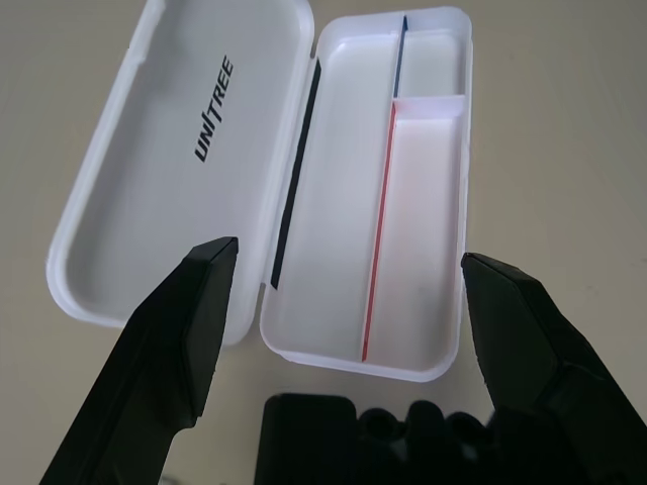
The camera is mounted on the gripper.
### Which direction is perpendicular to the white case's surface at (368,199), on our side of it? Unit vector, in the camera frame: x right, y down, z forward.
[-0.25, -0.34, -0.90]

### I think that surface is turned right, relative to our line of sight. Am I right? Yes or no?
no

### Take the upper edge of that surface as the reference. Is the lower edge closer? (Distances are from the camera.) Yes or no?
yes

